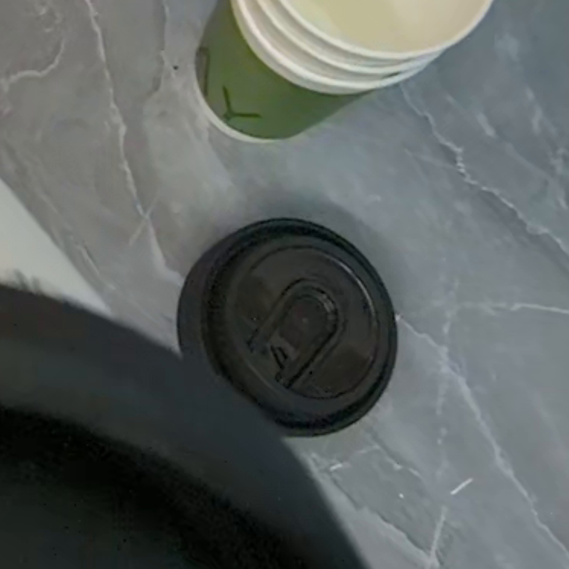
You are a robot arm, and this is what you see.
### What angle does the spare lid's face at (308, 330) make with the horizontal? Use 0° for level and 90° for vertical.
3°

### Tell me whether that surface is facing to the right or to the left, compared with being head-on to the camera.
Right

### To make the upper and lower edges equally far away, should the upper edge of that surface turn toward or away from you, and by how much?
Turn it 6° toward me

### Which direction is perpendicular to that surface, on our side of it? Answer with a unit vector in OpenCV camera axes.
x=0.36, y=-0.14, z=-0.92

